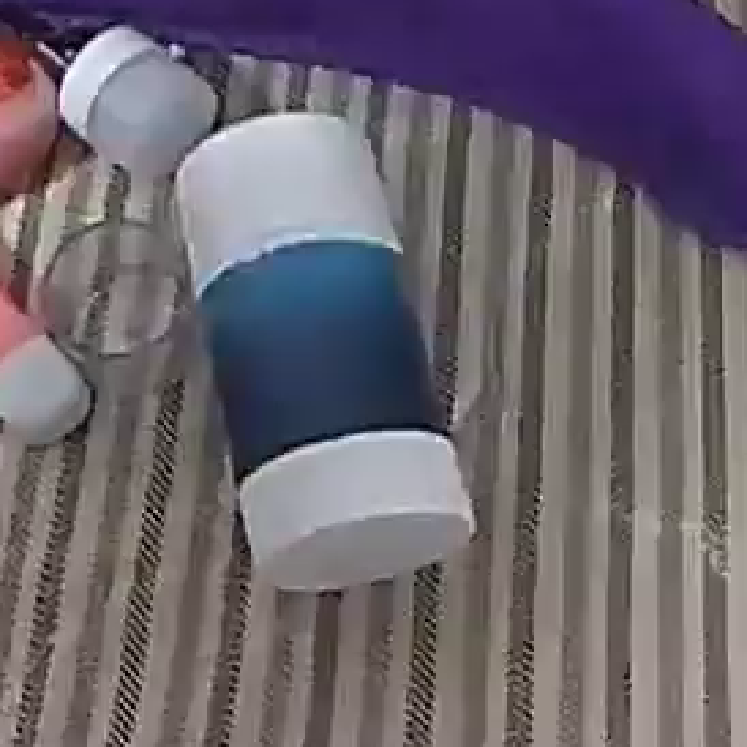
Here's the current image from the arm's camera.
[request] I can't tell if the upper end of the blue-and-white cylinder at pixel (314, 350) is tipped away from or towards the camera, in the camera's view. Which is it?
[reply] away from the camera
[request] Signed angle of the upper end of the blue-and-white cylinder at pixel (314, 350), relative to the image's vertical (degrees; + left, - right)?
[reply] 14
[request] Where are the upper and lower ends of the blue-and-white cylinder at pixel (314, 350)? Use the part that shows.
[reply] (256, 115) and (376, 583)
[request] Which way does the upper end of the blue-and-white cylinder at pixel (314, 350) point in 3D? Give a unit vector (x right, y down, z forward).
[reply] x=-0.24, y=-0.89, z=0.39
